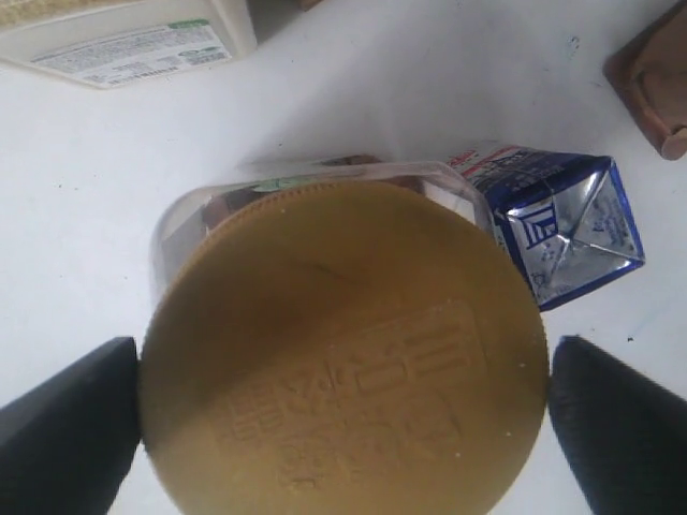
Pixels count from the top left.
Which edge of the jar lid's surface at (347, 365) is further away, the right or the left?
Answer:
The right edge.
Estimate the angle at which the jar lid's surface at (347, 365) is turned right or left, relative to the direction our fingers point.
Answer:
Right by 7°.
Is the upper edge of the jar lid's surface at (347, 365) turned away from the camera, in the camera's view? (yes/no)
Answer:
No.
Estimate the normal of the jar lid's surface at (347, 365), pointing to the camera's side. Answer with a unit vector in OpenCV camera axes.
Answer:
x=0.13, y=0.21, z=-0.97
